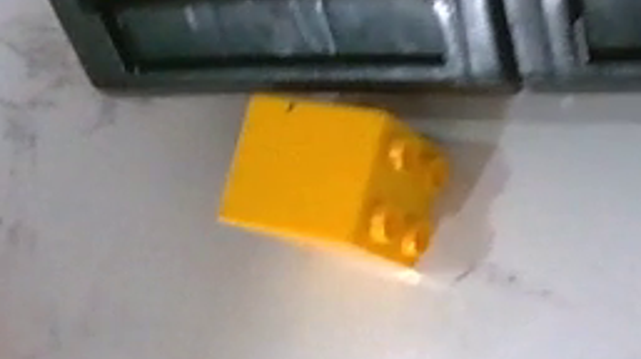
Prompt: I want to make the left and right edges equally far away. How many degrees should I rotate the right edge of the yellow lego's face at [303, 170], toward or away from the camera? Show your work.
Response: Normal (right, down, forward): x=-0.52, y=-0.25, z=-0.82
Result: turn it away from the camera by 33 deg

